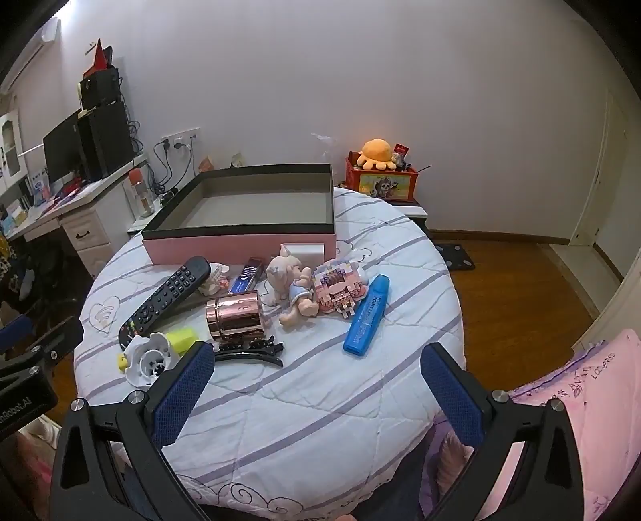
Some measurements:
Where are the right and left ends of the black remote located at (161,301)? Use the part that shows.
(207,261) and (117,343)
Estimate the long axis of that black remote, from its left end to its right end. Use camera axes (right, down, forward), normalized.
x=0.69, y=-0.60, z=0.40
